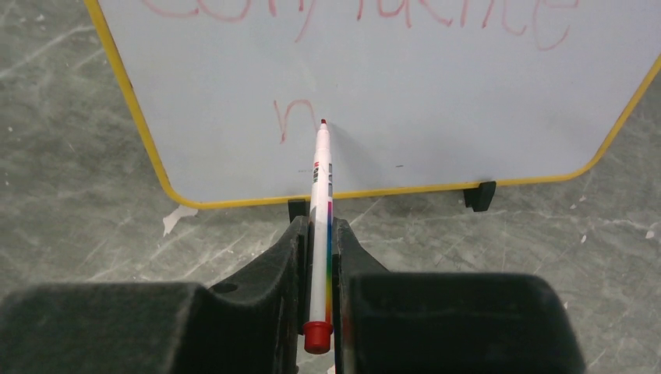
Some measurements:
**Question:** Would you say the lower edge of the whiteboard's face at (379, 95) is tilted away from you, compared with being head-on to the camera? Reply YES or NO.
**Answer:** YES

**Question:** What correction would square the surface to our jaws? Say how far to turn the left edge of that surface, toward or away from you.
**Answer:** turn it away from me by 7 degrees

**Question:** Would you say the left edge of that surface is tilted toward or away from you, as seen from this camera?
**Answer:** toward

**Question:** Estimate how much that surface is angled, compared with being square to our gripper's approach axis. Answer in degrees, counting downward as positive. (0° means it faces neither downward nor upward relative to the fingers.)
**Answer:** -9

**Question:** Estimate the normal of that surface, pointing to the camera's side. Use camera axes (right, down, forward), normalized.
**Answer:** (0.10, 0.65, -0.76)

